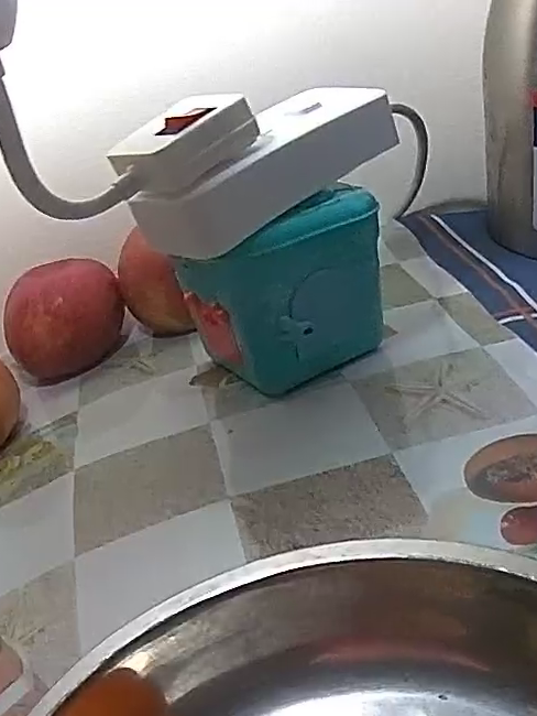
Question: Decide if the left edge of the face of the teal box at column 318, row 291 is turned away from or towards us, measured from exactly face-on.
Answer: Towards us.

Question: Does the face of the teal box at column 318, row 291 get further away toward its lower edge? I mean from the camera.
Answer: Yep.

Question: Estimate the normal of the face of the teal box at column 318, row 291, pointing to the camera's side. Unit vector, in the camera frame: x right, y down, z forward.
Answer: x=0.52, y=0.38, z=-0.76

